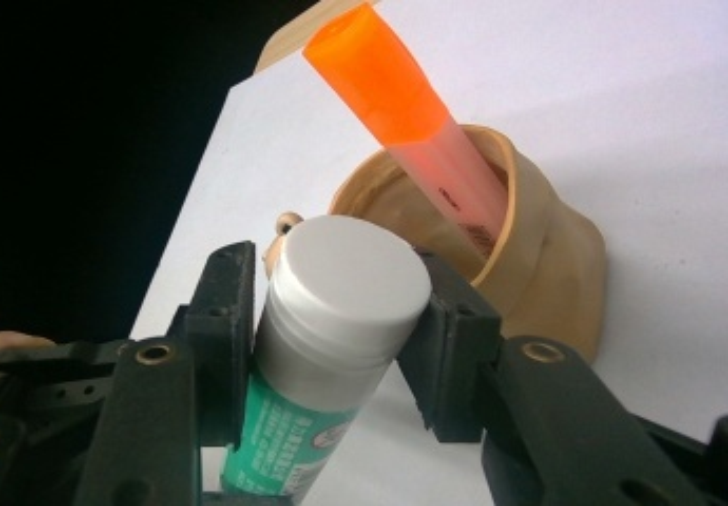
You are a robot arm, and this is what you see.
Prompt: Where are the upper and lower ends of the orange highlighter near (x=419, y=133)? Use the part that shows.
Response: (x=331, y=21) and (x=505, y=245)

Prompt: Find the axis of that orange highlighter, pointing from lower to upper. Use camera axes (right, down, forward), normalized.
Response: [-0.58, -0.57, -0.58]

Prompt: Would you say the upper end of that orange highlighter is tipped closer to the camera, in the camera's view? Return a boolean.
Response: true

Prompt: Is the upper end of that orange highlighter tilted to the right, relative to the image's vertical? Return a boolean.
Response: false

